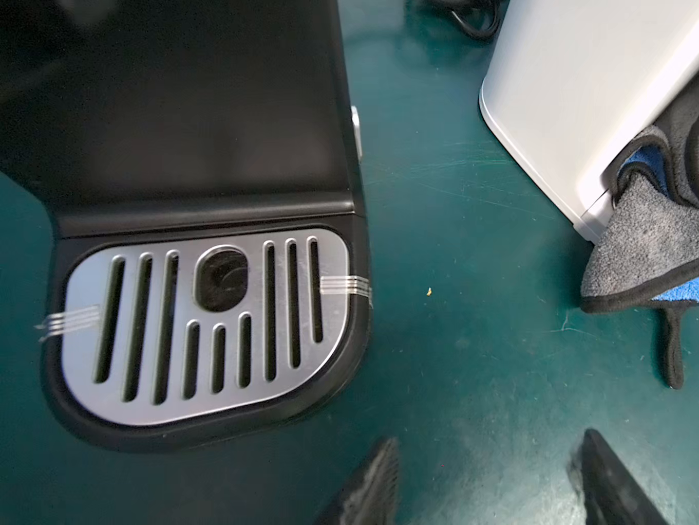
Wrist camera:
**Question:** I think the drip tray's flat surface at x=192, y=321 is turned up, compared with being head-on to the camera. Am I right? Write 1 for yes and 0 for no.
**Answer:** 1

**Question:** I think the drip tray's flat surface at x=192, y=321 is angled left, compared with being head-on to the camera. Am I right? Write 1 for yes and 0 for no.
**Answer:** 1

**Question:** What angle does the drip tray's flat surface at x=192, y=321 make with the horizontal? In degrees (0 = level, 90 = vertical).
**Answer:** 2°

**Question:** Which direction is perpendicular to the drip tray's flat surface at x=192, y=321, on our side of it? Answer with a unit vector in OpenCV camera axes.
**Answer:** [-0.12, -0.30, -0.95]

